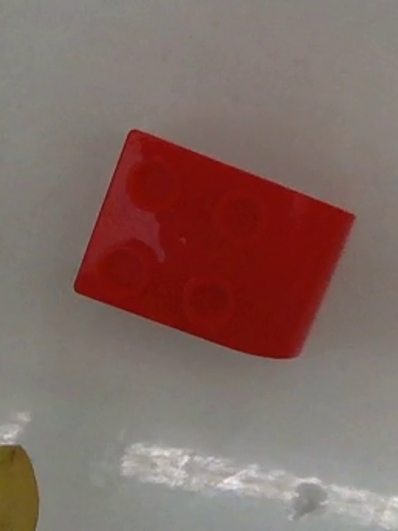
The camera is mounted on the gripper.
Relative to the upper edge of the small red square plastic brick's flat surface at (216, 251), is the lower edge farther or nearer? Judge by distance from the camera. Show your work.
Normal (right, down, forward): x=0.04, y=0.17, z=-0.99
Result: farther

